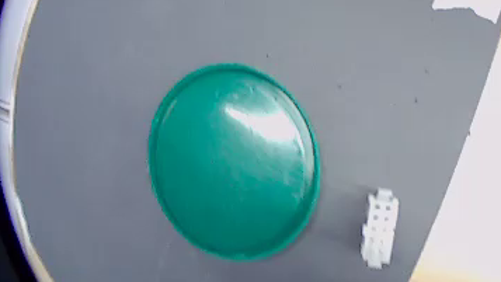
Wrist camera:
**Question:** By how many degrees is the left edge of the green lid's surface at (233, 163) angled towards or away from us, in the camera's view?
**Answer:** away by 20°

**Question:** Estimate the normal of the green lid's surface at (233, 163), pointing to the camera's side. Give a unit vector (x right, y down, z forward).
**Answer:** (-0.30, -0.05, -0.95)

